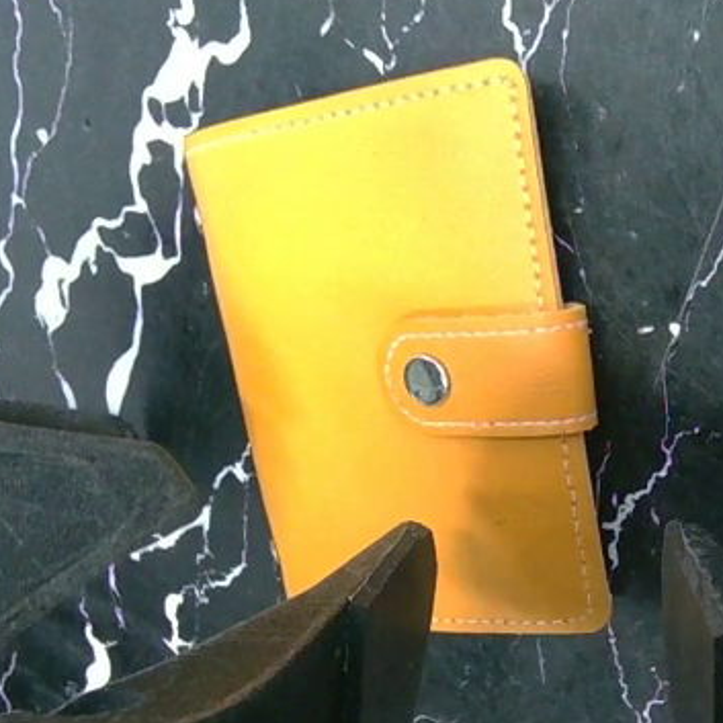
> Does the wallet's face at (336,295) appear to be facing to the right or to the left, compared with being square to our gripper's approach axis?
left
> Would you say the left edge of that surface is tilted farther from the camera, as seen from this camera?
yep
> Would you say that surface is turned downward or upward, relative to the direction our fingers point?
up
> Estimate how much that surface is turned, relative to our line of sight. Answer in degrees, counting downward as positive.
9
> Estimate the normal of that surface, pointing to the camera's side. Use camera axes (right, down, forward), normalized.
[-0.57, 0.19, -0.80]
